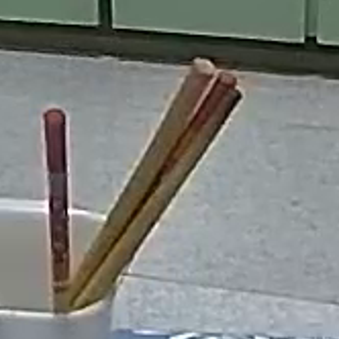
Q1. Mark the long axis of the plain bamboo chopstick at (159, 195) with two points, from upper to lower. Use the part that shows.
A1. (236, 78) and (79, 310)

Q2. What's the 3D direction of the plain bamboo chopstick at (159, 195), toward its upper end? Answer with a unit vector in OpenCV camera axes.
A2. [0.45, -0.66, -0.60]

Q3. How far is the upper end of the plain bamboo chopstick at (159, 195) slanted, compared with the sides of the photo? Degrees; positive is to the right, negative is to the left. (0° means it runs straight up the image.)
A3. 34

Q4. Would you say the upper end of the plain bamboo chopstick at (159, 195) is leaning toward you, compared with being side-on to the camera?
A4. yes

